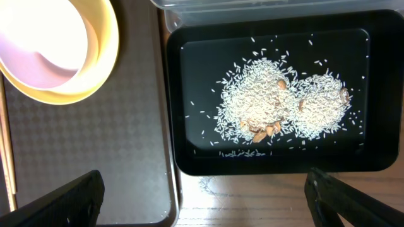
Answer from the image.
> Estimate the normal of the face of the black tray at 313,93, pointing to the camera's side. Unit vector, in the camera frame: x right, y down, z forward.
[-0.06, 0.15, -0.99]
